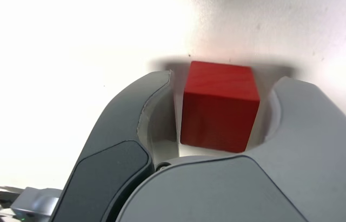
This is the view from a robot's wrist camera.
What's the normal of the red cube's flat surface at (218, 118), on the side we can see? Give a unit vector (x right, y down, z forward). (-0.18, 0.44, -0.88)
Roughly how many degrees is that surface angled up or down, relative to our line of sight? Down by 28 degrees
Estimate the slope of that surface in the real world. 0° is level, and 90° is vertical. 12 degrees
